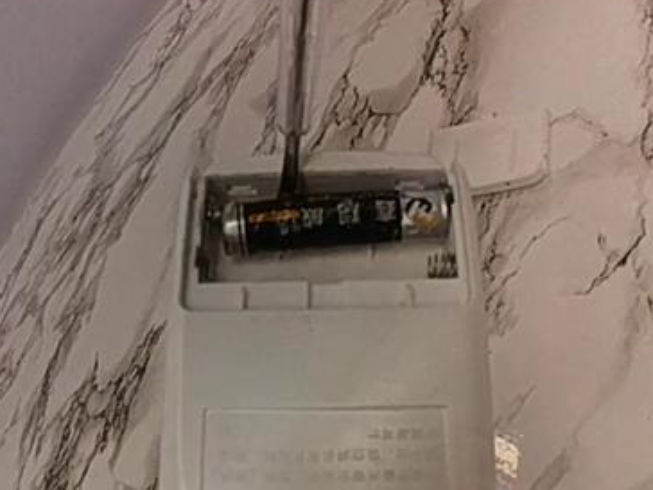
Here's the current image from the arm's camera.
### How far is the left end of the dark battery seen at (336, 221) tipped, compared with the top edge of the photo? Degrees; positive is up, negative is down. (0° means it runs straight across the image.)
-5

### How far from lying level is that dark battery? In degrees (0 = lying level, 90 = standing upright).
34°

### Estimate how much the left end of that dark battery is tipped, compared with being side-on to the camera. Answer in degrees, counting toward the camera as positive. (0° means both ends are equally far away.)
3

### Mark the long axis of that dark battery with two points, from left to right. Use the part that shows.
(223, 231) and (448, 212)

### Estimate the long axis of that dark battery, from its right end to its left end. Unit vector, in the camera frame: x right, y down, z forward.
[-1.00, 0.09, -0.03]

